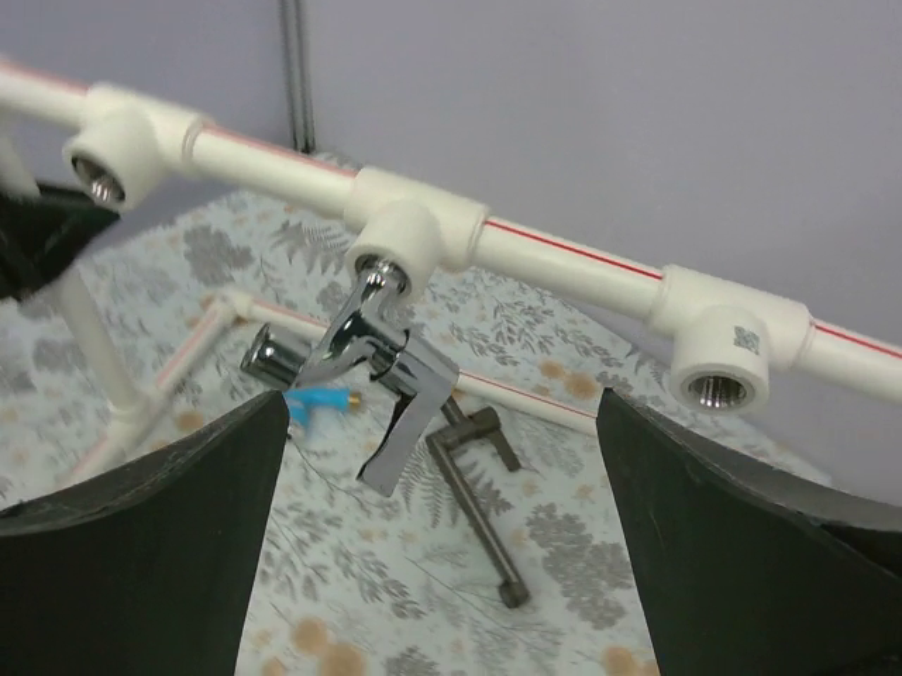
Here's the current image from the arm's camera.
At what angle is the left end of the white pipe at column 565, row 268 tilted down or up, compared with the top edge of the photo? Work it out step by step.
Ends: left column 479, row 238; right column 654, row 299
Result: Up by 19°

